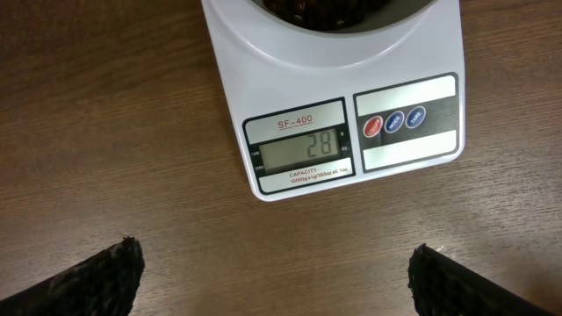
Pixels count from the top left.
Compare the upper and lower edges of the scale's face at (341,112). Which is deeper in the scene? the lower edge
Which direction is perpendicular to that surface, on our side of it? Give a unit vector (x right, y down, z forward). x=0.03, y=0.32, z=-0.95
